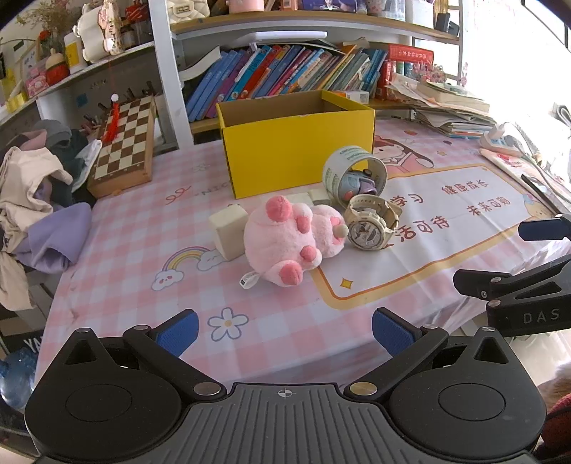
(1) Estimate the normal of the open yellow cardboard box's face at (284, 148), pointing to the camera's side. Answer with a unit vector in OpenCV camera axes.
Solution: [0.27, 0.61, -0.75]
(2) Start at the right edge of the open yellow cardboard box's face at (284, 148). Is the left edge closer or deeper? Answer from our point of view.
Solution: Closer
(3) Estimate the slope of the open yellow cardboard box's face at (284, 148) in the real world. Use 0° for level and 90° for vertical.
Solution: 90°
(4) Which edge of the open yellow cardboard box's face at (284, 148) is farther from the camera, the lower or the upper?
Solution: Lower
